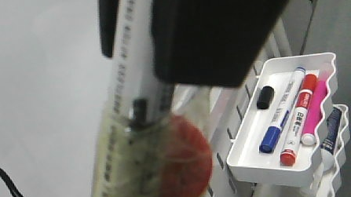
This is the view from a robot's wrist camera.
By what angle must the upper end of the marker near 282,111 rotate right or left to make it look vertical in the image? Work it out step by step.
Ends: upper 301,67; lower 264,153
Result: turn it left by 23°
